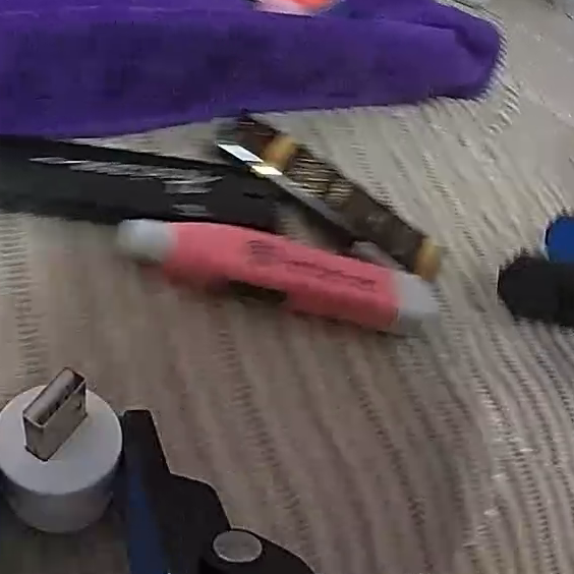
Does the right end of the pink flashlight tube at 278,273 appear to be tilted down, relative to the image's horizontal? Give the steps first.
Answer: Ends: right 436,317; left 117,232
Result: yes
